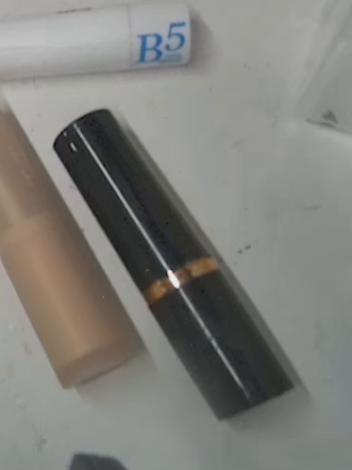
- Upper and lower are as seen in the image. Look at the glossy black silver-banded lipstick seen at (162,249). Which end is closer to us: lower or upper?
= lower
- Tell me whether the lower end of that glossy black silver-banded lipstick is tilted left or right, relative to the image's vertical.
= right
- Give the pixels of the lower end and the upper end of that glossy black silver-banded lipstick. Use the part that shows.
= (260,404) and (79,117)
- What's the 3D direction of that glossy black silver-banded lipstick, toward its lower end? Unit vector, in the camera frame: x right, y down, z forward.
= [0.50, 0.84, -0.19]
